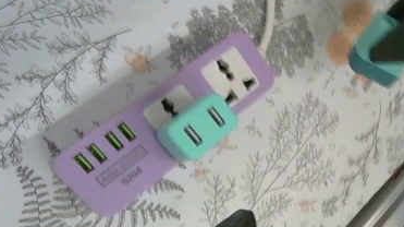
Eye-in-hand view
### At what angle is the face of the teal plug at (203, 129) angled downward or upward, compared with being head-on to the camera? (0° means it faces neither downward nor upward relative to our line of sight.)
upward by 4°

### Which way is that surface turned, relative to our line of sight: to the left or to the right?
to the right

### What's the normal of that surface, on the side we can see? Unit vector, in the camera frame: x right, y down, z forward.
x=0.25, y=-0.09, z=-0.96

